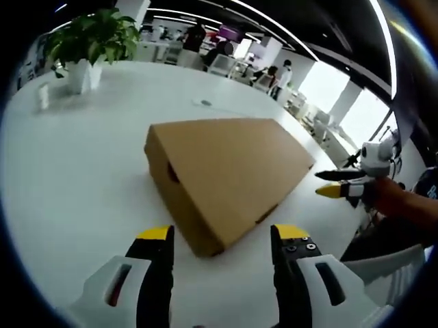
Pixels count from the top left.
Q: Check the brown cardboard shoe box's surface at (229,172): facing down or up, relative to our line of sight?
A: Up.
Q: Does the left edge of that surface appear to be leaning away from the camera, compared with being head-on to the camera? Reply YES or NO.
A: NO
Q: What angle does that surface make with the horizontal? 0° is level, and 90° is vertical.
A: 1°.
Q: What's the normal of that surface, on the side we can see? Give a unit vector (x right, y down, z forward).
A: (0.36, -0.64, -0.68)
